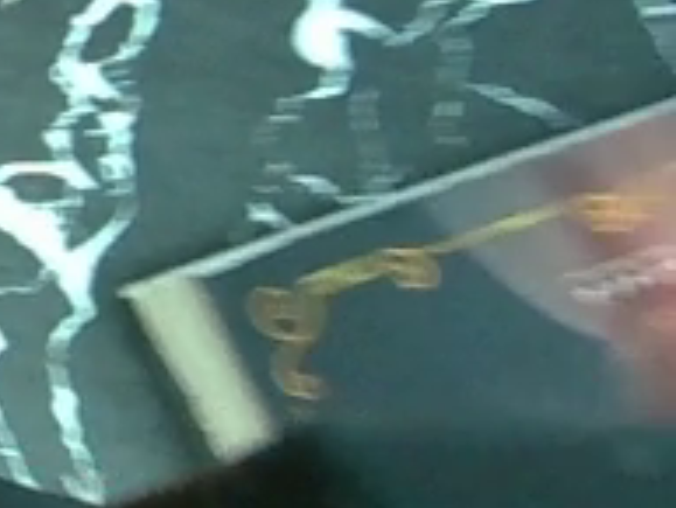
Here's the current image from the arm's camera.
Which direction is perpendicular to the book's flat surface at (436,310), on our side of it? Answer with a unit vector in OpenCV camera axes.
(0.58, -0.15, -0.80)

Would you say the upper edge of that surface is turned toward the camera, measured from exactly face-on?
no

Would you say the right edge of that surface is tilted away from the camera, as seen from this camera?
yes

